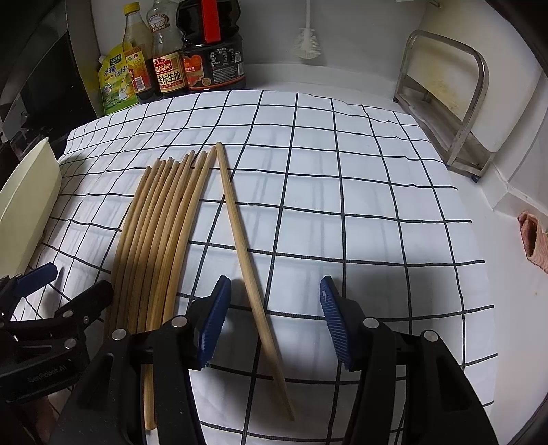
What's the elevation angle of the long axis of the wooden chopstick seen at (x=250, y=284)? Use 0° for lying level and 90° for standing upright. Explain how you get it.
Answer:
Ends: upper (x=218, y=142); lower (x=294, y=420)
Axis, lower to upper (right, down, forward): (-0.28, -0.79, 0.54)
Up: (-0.02, -0.57, -0.82)
Result: 0°.
